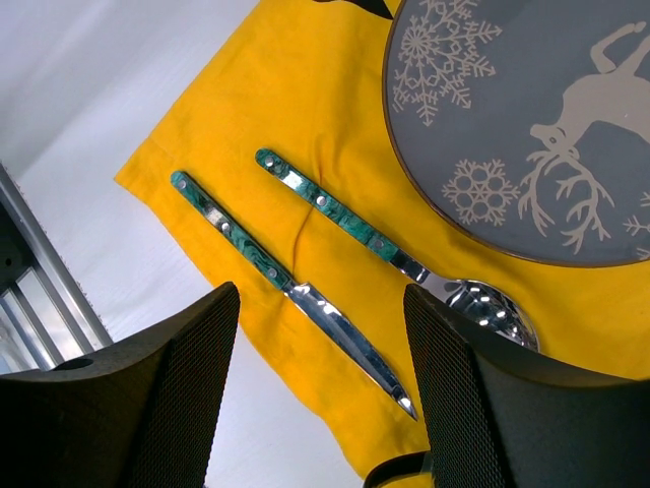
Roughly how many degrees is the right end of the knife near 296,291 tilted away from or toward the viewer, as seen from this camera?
toward the viewer by 8 degrees

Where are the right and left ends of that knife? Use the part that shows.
423,410 and 172,174

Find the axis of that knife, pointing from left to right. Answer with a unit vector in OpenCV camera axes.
[0.73, 0.66, -0.14]

